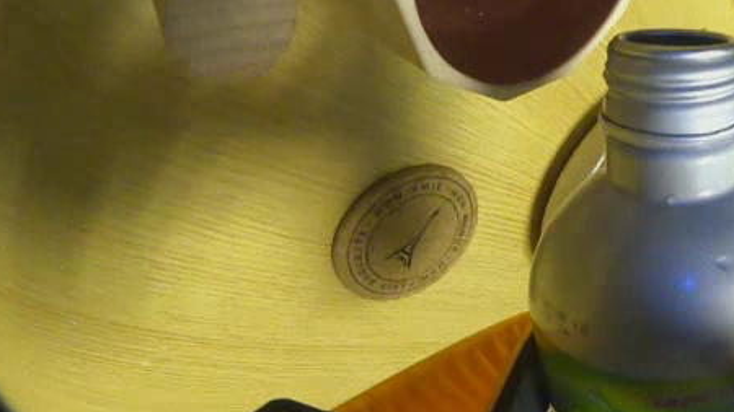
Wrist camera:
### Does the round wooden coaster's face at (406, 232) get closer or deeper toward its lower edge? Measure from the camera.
deeper

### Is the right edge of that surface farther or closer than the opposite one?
farther

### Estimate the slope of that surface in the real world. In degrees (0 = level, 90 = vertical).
1°

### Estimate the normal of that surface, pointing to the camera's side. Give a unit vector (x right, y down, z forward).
(0.49, 0.46, -0.74)

